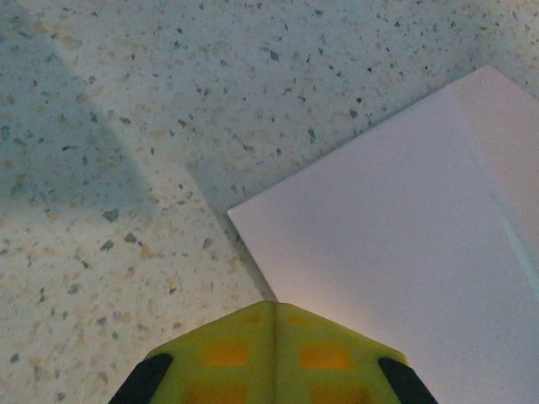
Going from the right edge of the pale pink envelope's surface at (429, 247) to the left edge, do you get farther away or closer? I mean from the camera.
closer
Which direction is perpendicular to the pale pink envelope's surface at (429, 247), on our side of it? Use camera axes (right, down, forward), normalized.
[0.29, -0.12, -0.95]
